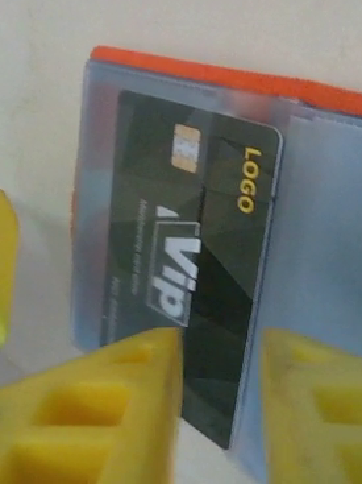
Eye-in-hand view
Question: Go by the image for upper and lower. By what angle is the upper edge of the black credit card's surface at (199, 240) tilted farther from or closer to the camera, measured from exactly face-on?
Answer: 16° closer.

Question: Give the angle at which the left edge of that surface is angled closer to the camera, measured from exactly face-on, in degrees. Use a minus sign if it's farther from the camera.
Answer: -40

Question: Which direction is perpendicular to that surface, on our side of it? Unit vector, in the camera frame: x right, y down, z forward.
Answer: x=-0.66, y=0.22, z=-0.72

